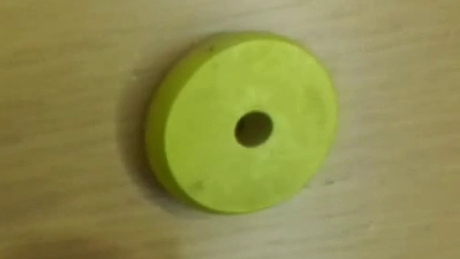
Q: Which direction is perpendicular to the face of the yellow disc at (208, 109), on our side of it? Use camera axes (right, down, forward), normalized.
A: x=0.46, y=0.15, z=-0.87
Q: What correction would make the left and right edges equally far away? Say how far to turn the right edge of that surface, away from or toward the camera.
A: Turn it toward the camera by 26 degrees.
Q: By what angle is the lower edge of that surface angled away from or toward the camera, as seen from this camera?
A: Away by 8 degrees.
